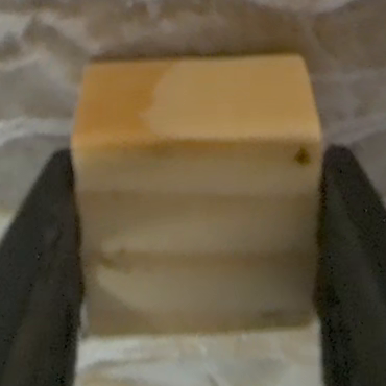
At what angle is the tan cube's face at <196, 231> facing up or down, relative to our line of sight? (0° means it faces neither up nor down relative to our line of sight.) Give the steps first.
Normal (right, down, forward): (0.03, 0.65, -0.76)
Result: Down by 43 degrees
